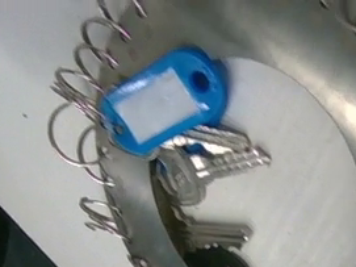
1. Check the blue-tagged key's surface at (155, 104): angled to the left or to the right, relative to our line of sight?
left
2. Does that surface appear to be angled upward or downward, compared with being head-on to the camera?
down
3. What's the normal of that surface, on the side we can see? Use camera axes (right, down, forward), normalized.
[-0.55, 0.36, -0.75]
